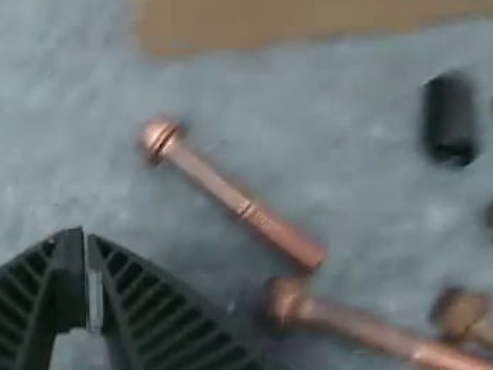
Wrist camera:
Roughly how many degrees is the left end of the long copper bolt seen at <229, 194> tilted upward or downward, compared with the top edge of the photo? Up by 37°
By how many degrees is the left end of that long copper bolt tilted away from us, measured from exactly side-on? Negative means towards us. 6
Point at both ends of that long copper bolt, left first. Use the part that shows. <144, 129> and <320, 264>
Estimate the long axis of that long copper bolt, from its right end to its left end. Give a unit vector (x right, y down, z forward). x=-0.79, y=-0.60, z=0.09
